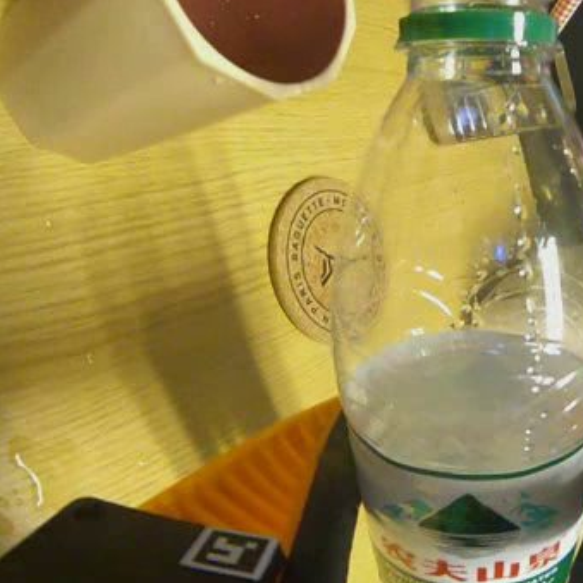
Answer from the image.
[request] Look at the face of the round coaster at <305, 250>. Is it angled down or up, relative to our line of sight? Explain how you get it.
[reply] Normal (right, down, forward): [0.68, -0.13, -0.72]
Result: up
